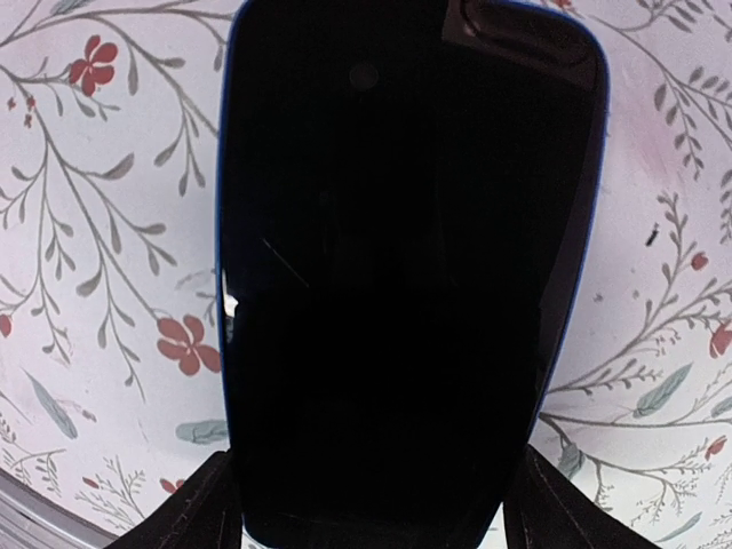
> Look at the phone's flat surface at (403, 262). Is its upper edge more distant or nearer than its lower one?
nearer
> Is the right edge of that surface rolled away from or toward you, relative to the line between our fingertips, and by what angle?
toward by 2°
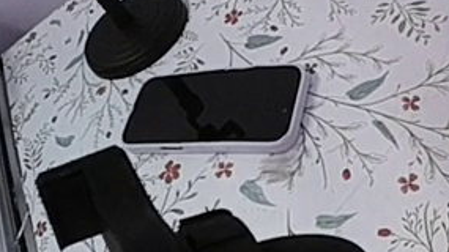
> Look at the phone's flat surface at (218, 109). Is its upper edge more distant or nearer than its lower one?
more distant
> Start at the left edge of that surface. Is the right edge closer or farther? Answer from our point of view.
closer
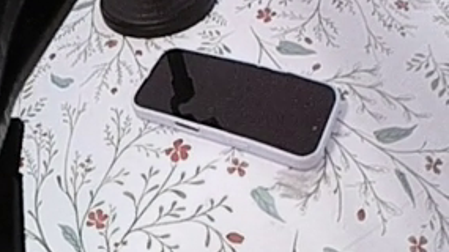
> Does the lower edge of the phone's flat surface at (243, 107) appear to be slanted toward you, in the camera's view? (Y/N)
Y
